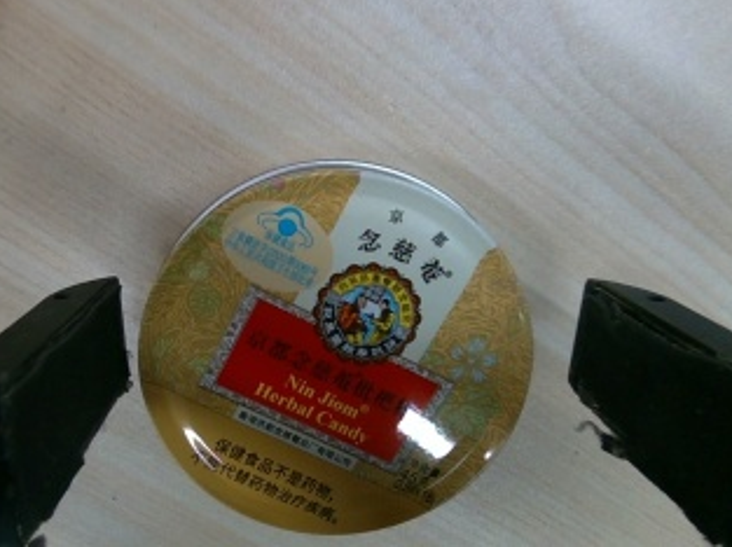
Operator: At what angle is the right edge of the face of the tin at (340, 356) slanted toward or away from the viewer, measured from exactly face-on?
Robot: 4 degrees away
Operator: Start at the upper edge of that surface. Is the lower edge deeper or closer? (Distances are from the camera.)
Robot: Deeper
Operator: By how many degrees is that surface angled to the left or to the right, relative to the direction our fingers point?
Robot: 0 degrees
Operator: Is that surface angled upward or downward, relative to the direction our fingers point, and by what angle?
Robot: 4 degrees up
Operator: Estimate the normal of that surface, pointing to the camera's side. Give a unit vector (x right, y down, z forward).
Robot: [0.12, 0.25, -0.96]
